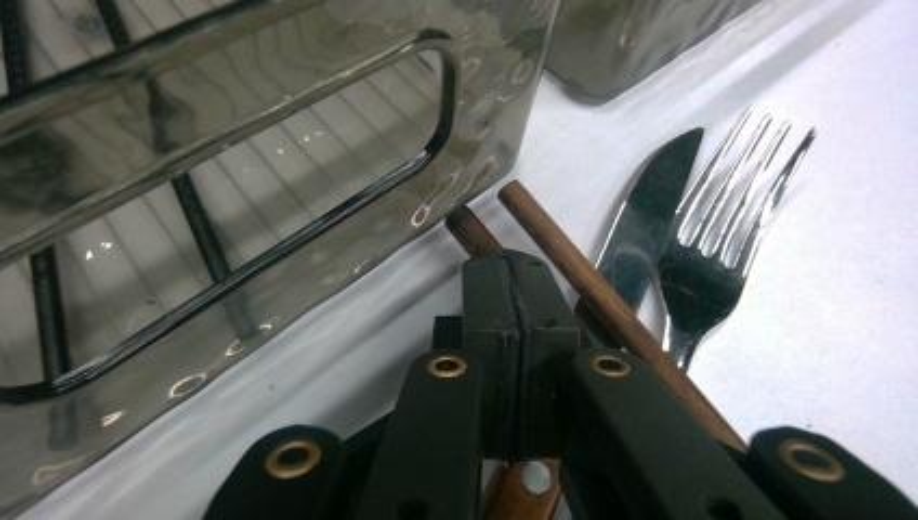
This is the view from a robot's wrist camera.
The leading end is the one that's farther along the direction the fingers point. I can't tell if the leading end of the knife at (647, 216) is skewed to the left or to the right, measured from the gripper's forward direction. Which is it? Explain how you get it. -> Ends: upper (684, 124); lower (613, 300)
Axis, lower to upper (right, down, forward): [0.47, -0.76, 0.44]
Fingers: [0.00, -0.30, 0.95]
Result: right
